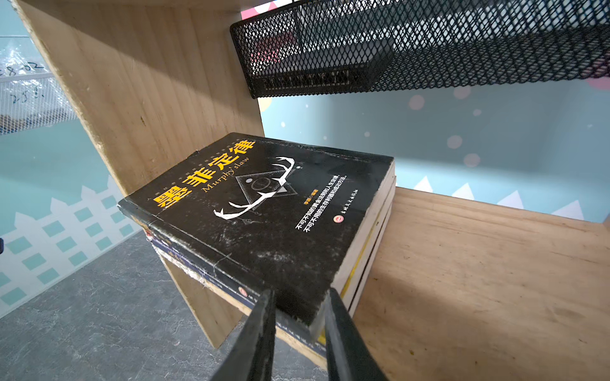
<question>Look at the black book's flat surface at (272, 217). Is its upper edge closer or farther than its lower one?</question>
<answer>Farther.</answer>
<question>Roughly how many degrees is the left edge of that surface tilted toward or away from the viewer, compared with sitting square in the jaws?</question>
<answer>10° away.</answer>
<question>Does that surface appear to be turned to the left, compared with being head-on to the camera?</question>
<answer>Yes.</answer>
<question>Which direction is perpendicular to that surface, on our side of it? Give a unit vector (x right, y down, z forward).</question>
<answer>x=-0.15, y=-0.79, z=-0.60</answer>
